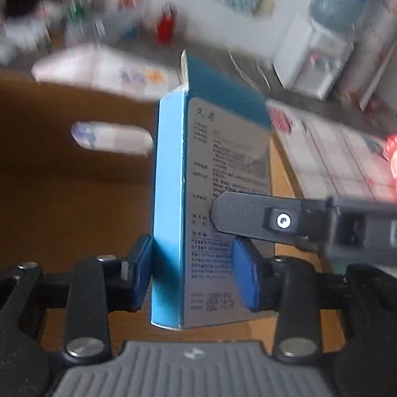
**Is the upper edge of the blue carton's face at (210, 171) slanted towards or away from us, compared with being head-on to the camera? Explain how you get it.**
Normal (right, down, forward): (0.67, -0.25, -0.70)
Result: away from us

